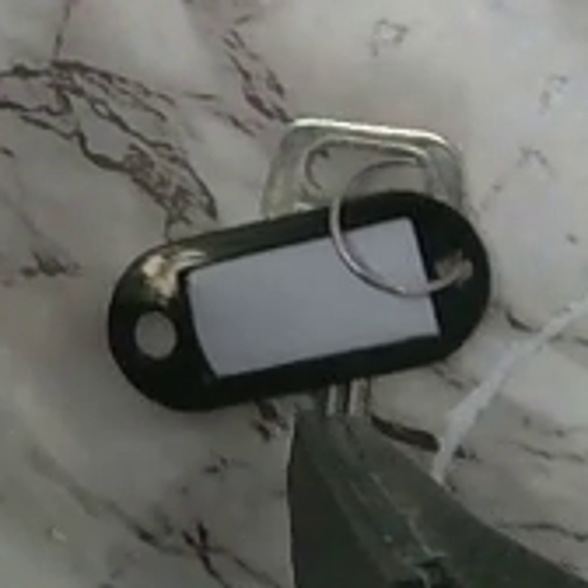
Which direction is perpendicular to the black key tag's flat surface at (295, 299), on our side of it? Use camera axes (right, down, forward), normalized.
(-0.21, 0.09, -0.97)
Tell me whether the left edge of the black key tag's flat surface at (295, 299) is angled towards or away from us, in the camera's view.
away
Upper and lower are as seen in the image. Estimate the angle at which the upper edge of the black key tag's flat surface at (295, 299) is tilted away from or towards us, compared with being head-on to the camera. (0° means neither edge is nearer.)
towards by 6 degrees
